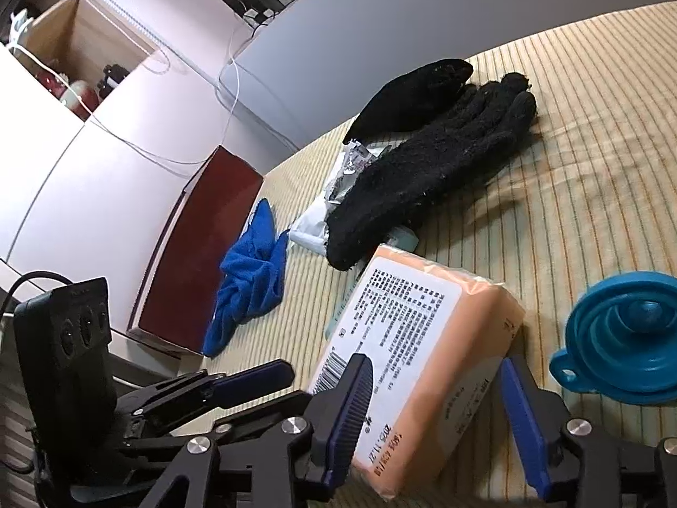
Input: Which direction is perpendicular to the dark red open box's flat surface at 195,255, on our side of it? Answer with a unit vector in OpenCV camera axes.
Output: (0.69, -0.22, -0.69)
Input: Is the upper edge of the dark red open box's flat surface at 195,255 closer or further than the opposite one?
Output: Further.
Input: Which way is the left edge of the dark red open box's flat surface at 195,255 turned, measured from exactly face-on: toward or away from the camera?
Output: Toward the camera.
